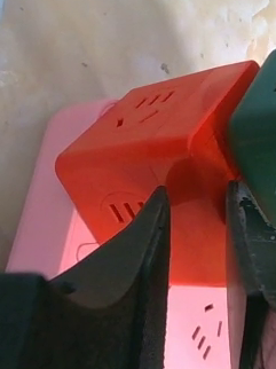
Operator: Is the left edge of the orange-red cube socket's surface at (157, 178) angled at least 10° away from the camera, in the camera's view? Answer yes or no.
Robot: yes
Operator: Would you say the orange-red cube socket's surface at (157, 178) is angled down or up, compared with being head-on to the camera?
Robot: down
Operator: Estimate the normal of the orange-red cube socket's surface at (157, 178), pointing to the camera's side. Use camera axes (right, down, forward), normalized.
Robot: [-0.54, 0.43, -0.72]
